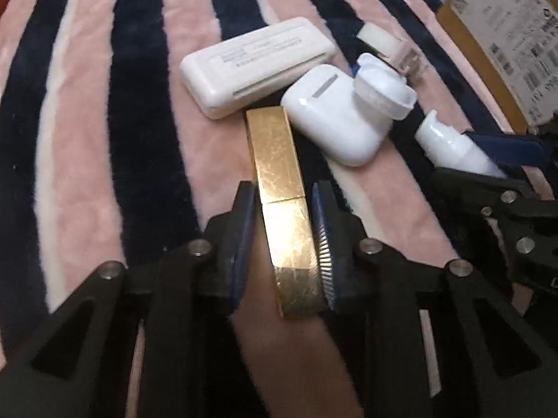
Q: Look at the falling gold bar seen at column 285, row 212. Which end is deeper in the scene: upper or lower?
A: upper
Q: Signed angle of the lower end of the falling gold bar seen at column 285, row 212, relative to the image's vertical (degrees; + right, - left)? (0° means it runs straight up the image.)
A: 11
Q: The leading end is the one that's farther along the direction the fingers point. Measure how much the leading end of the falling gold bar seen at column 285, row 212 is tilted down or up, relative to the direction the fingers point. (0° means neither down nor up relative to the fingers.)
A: 44 deg up
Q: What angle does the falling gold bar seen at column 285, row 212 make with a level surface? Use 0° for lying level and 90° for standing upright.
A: 3 deg
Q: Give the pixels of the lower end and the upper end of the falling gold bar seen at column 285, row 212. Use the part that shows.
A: column 306, row 316 and column 265, row 107
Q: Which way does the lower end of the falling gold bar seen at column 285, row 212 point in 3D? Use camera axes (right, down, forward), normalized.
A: (0.18, 0.96, -0.21)
